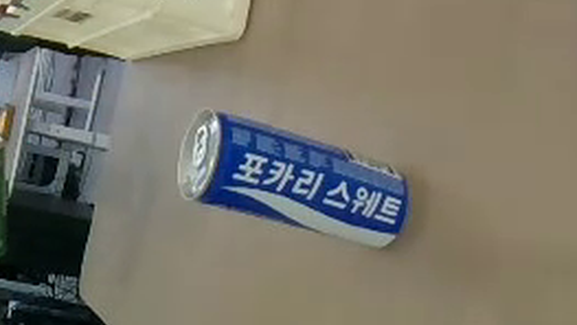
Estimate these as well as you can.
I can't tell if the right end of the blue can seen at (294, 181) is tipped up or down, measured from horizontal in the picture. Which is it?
down
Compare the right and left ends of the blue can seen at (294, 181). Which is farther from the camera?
right
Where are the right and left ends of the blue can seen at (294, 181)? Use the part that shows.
(406, 216) and (181, 151)
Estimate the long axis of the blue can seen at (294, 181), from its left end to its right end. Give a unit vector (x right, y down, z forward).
(0.87, 0.24, 0.43)
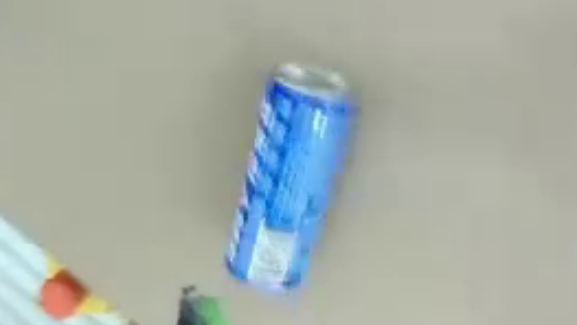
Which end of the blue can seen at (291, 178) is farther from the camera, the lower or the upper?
lower
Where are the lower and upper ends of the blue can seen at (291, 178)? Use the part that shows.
(255, 286) and (323, 69)
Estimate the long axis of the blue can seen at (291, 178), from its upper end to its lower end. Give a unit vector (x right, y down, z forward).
(-0.28, 0.90, 0.34)
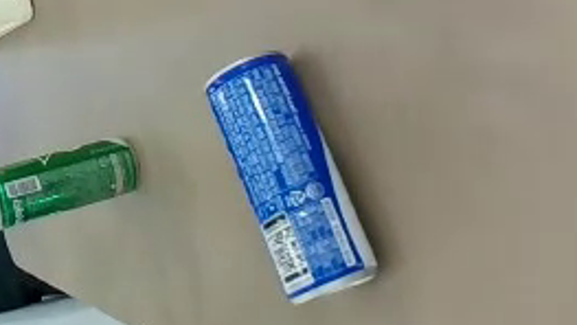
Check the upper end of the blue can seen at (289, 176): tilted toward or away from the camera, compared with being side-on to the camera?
away
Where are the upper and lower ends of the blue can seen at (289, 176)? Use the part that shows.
(240, 61) and (335, 293)
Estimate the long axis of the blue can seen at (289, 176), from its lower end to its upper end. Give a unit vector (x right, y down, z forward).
(-0.38, -0.90, 0.20)
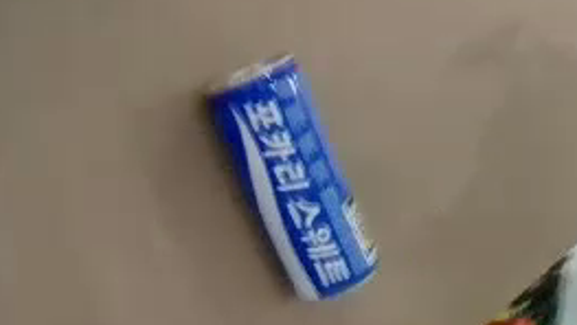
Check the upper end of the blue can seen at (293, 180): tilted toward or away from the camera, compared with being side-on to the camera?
toward
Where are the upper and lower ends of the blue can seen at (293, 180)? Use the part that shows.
(250, 66) and (340, 292)
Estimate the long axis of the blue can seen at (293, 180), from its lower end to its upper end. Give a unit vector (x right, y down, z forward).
(-0.37, -0.90, -0.22)
